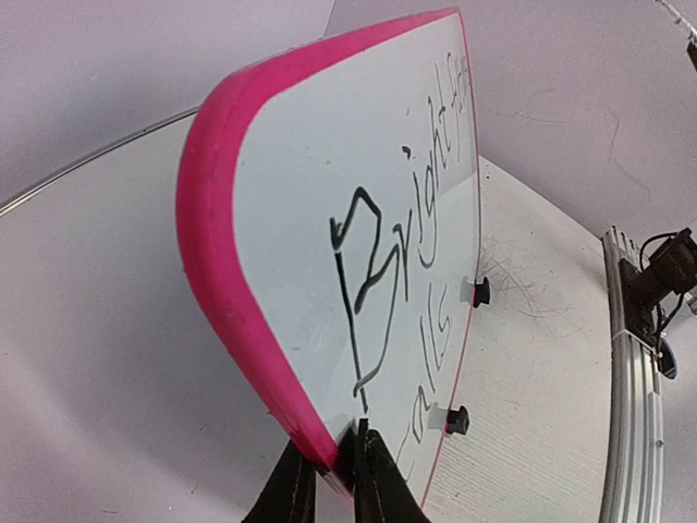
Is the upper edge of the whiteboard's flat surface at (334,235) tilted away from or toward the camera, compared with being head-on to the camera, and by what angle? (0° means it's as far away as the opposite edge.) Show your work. Normal (right, down, forward): x=0.90, y=0.05, z=-0.42
Result: 2° toward
